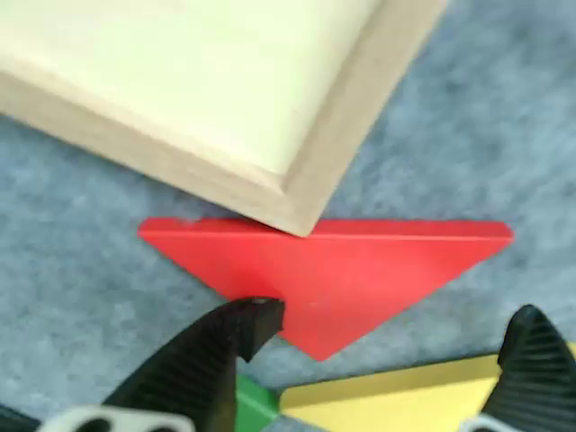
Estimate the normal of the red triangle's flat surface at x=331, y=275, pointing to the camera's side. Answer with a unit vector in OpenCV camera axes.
[-0.09, 0.59, -0.80]
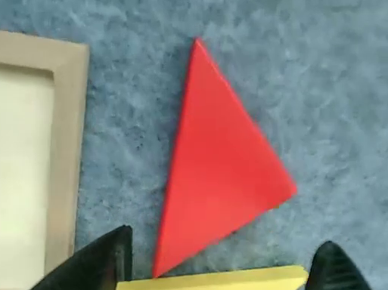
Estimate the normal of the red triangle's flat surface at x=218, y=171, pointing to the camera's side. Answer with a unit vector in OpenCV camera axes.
[0.07, 0.27, -0.96]
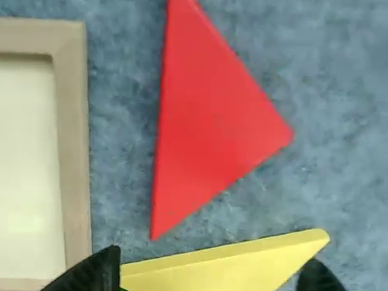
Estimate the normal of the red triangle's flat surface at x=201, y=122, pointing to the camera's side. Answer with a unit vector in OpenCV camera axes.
[0.12, 0.35, -0.93]
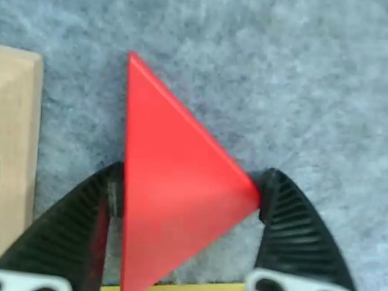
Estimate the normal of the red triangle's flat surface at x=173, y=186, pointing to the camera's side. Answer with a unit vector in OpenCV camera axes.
[0.16, 0.46, -0.87]
